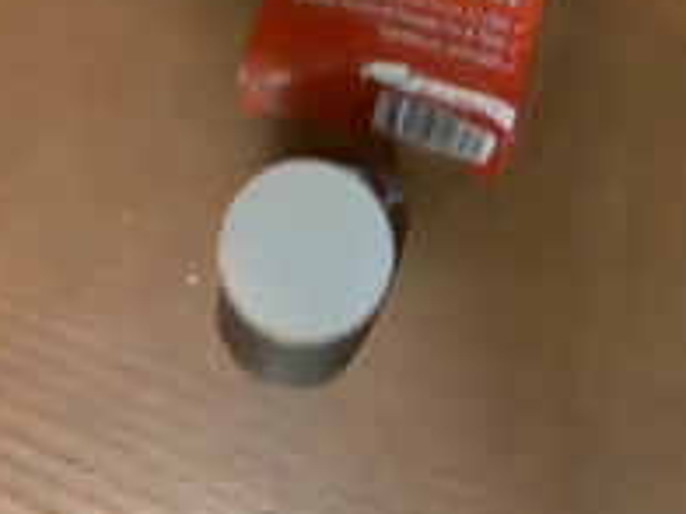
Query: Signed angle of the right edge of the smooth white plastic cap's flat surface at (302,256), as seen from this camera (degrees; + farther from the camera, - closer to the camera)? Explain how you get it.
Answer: Normal (right, down, forward): x=0.00, y=-0.08, z=-1.00
Result: -2
